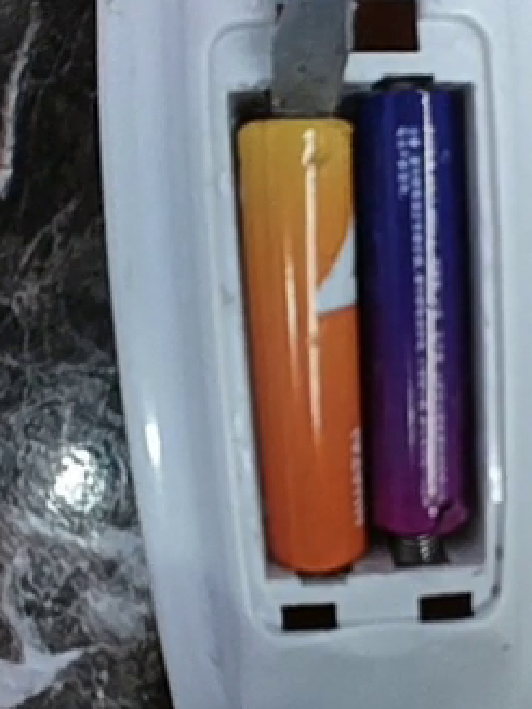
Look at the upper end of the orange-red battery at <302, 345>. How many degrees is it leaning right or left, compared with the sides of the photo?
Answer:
left by 3 degrees
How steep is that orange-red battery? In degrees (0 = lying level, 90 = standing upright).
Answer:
1 degree
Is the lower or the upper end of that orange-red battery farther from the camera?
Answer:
lower
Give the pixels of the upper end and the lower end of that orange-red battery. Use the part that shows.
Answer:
<292, 118> and <317, 572>
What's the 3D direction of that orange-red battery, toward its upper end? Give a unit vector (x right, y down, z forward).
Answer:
x=-0.06, y=-0.98, z=-0.16
